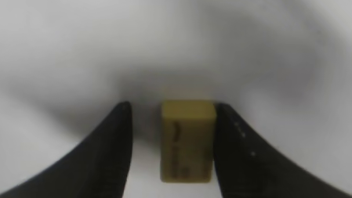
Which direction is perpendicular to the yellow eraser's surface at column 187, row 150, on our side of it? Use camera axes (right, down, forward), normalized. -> (0.08, 0.52, -0.85)
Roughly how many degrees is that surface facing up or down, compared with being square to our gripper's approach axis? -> 0 deg
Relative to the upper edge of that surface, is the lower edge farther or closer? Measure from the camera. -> farther
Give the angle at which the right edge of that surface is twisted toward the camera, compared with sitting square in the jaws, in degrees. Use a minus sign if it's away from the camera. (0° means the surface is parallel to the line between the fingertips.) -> -3
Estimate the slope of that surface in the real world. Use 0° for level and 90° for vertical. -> 1 deg
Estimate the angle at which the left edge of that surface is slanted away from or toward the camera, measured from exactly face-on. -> 8 deg toward
